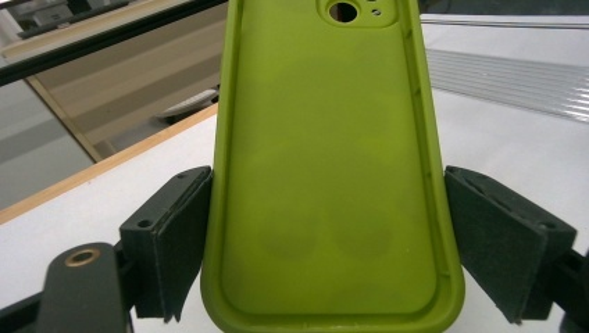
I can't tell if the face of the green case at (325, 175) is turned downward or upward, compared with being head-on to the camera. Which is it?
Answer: Upward.
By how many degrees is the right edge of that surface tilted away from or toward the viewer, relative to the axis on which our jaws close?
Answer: 0°.
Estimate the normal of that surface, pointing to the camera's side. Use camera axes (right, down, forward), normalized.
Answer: x=-0.01, y=-0.28, z=-0.96
